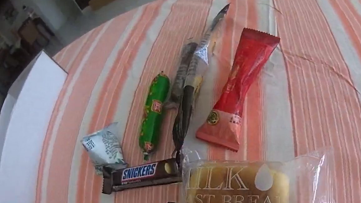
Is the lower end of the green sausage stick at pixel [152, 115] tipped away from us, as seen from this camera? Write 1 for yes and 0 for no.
0
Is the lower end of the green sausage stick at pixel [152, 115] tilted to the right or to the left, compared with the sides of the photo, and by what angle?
11 degrees left.
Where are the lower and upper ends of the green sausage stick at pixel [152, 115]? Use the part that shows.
[146, 160] and [163, 71]
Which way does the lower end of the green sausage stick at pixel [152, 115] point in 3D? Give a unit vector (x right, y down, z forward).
x=-0.14, y=0.88, z=-0.44
